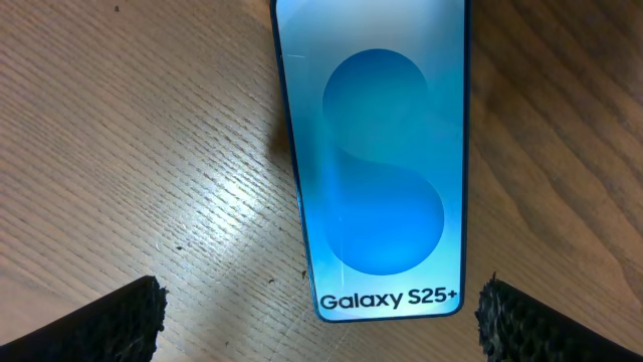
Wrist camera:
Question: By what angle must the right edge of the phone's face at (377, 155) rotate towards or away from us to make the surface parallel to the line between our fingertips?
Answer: 0°

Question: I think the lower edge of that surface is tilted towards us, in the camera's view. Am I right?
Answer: No

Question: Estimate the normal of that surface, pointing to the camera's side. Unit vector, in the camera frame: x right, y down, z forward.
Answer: x=-0.02, y=0.31, z=-0.95

